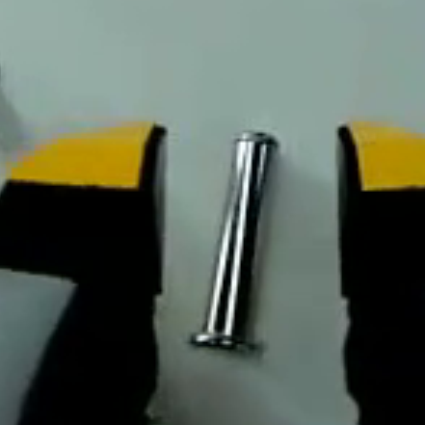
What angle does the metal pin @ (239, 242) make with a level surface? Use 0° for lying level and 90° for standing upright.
4°.

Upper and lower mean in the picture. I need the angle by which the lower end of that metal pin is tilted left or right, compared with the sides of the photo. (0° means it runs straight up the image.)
9° left.

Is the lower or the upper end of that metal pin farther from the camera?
Upper.

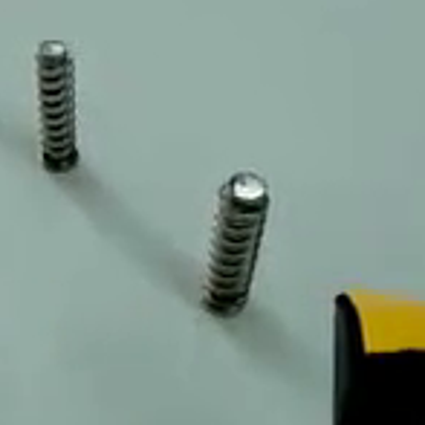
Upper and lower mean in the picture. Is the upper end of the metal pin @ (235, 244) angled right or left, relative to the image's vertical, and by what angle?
12° right.

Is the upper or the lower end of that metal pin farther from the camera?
Lower.

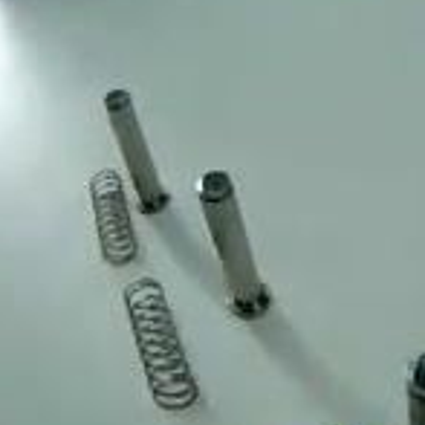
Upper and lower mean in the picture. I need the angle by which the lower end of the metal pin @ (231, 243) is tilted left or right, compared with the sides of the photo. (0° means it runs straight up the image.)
17° right.

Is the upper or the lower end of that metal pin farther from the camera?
Lower.

